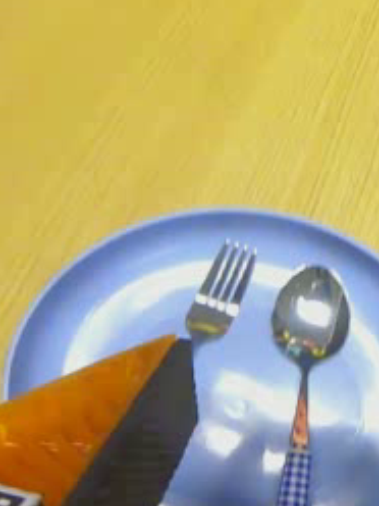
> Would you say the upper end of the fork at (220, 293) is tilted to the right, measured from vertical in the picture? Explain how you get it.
Ends: upper (242, 244); lower (199, 342)
Result: yep
